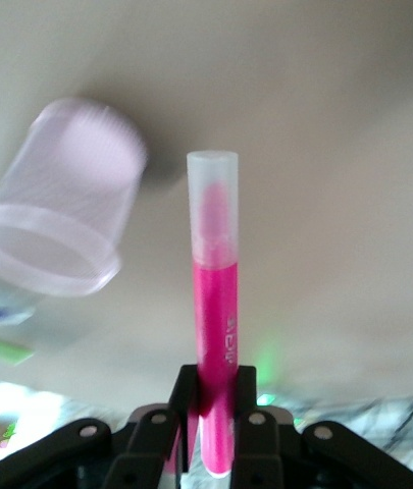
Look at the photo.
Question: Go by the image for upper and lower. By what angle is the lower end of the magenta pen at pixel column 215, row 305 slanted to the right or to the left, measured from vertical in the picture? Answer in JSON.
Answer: {"direction": "right", "degrees": 1}

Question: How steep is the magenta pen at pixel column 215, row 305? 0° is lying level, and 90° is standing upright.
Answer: 36 degrees.

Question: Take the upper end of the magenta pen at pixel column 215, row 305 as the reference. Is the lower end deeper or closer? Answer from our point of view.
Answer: Deeper.

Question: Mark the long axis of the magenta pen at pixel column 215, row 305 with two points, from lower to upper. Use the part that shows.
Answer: column 218, row 476 and column 212, row 151

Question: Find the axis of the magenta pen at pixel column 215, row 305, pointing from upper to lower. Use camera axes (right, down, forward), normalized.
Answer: [0.02, 0.94, 0.34]

